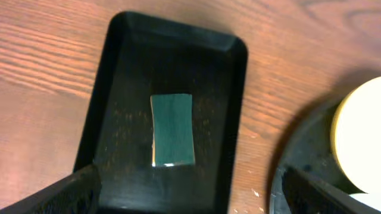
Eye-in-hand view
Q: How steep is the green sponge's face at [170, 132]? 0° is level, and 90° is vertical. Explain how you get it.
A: Normal (right, down, forward): (0.13, -0.13, -0.98)
Up: (0.15, -0.14, -0.98)
Result: 1°
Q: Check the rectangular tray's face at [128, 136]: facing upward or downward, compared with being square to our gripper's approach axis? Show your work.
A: Normal (right, down, forward): (0.14, -0.14, -0.98)
Fingers: (0.01, -0.44, 0.90)
Result: up
